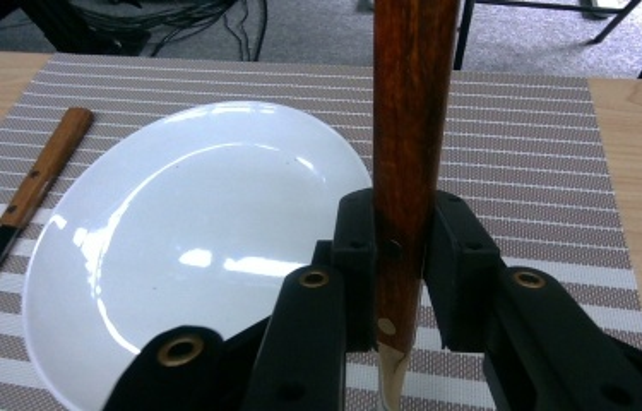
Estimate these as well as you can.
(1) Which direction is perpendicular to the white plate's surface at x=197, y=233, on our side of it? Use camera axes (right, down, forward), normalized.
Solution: (-0.15, -0.47, -0.87)
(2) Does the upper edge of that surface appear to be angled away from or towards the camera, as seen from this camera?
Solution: Away.
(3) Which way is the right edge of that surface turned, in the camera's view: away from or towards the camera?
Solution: Towards.
